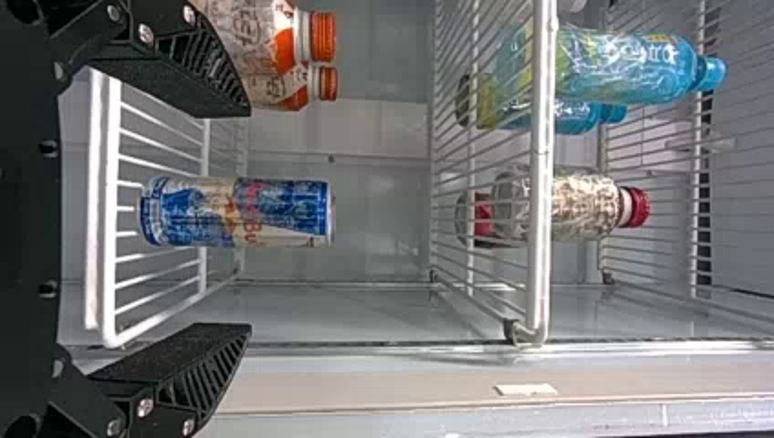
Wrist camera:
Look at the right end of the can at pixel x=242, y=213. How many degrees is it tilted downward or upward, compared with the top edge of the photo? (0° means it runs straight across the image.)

1° upward

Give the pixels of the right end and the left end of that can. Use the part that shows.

x=331, y=211 and x=138, y=216

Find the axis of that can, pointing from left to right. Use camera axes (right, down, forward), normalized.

(0.99, -0.03, 0.11)

